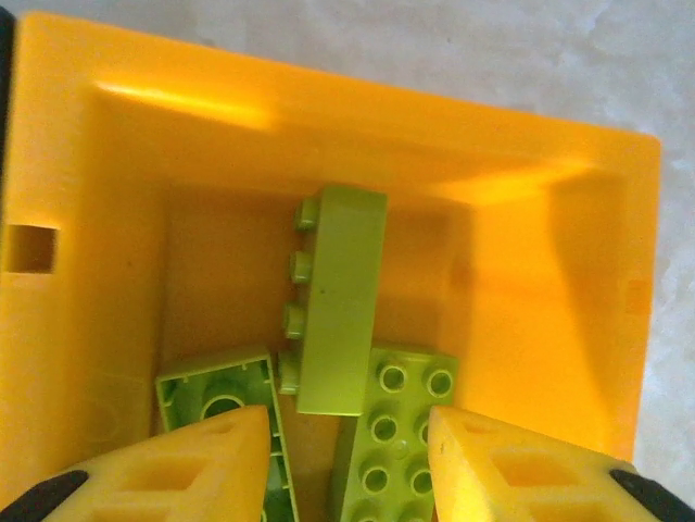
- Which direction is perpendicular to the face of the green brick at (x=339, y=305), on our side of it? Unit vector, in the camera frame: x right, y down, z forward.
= x=0.23, y=0.02, z=-0.97
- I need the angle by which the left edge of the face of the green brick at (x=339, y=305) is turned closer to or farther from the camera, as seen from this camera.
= 12 degrees closer to the camera.
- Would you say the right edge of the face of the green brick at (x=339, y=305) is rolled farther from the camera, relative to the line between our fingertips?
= Yes.
